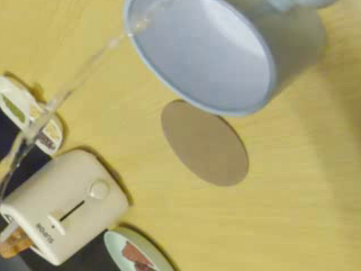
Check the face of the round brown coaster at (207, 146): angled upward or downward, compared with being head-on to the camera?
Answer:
down
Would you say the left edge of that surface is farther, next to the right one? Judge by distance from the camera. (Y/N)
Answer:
Y
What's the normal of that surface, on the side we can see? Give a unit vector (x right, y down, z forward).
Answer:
x=-0.63, y=0.53, z=-0.57
